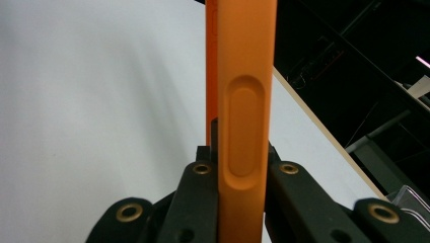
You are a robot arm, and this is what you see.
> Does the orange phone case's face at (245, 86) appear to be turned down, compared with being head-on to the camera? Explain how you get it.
Normal (right, down, forward): (-0.07, 0.31, -0.95)
Result: Yes
